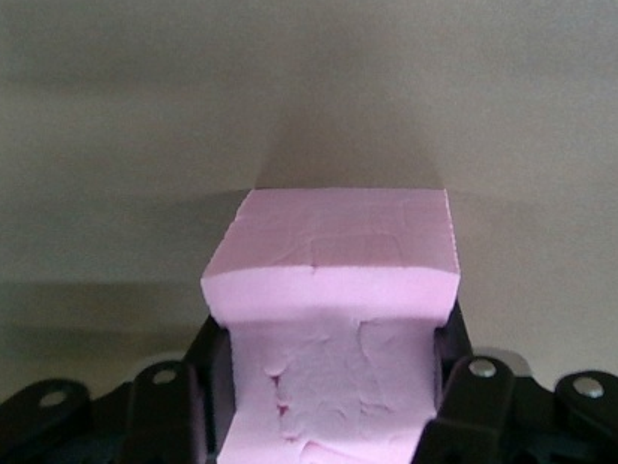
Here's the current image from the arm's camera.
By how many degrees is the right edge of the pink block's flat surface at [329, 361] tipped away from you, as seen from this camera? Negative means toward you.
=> -5
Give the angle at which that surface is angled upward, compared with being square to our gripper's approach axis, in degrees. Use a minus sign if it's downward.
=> -3
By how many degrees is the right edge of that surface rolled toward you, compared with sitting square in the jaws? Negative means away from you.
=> 1
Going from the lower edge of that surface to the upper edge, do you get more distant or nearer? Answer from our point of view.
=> Nearer.
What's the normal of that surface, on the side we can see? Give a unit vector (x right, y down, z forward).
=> x=-0.11, y=0.37, z=-0.92
